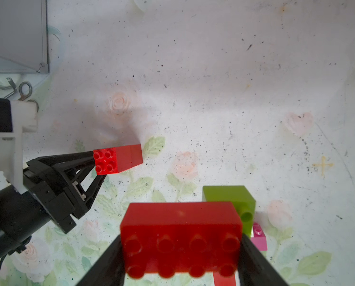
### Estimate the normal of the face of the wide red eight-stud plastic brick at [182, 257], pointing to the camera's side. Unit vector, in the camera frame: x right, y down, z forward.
(-0.01, 0.11, -0.99)

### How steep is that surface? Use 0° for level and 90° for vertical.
12°

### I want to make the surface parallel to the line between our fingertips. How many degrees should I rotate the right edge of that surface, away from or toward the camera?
turn it toward the camera by 1°

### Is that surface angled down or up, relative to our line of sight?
down

